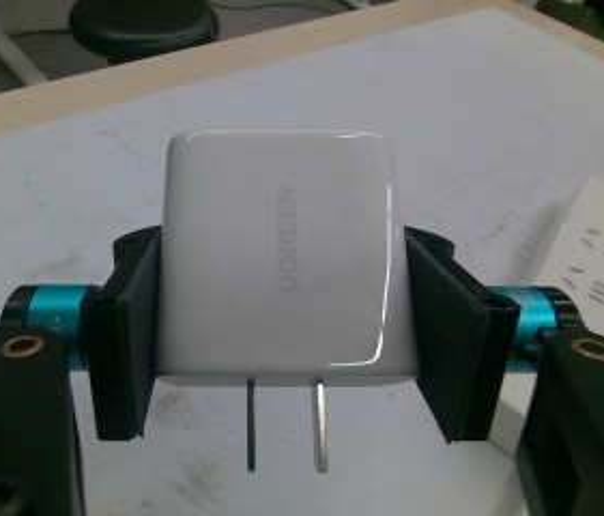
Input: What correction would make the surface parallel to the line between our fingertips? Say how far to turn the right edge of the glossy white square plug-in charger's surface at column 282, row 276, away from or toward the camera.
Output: turn it 2° away from the camera
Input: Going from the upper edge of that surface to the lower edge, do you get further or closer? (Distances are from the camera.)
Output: closer
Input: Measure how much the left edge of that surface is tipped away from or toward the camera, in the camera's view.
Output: 3° toward
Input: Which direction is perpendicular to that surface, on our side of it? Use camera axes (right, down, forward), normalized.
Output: (0.09, -0.27, -0.96)
